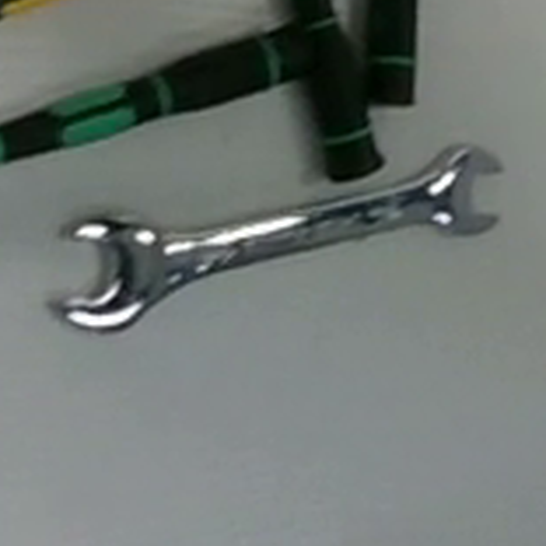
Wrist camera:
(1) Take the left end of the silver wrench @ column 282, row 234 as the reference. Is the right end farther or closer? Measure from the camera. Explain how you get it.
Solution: Ends: right column 503, row 180; left column 50, row 290
Axis, left to right (right, down, forward): [0.84, -0.20, 0.50]
Result: farther
